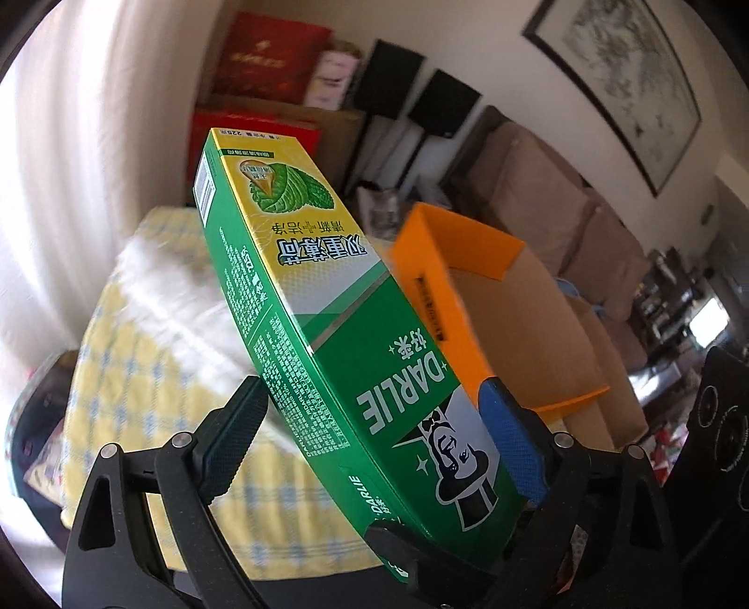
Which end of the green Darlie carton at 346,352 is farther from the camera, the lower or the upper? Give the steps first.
Ends: upper 220,125; lower 495,561
Axis, lower to upper (right, down, forward): [-0.54, -0.81, 0.22]
Result: the upper end

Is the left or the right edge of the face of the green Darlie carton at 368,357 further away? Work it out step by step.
Normal (right, down, forward): [0.47, -0.50, -0.73]
Result: the right edge

